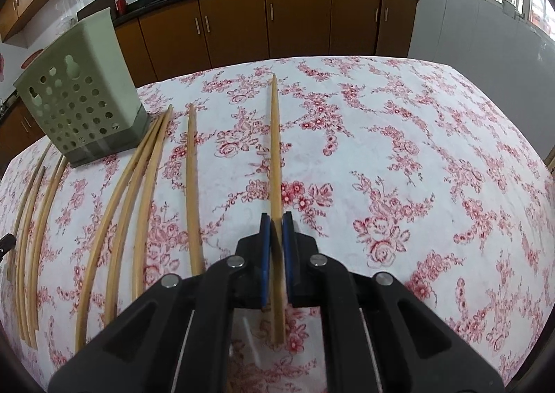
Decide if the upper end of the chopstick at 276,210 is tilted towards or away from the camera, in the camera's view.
away from the camera

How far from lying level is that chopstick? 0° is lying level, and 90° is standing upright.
0 degrees

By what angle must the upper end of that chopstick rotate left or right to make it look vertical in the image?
turn it right by 1 degree

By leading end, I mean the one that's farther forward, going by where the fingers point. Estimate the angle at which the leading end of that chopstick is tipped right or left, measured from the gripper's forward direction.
left by 1 degree

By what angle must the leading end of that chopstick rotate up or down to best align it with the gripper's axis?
turn it down by 36 degrees

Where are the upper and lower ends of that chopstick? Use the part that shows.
274,74 and 278,344

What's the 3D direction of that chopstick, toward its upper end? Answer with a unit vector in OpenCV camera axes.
[-0.02, -0.85, 0.52]

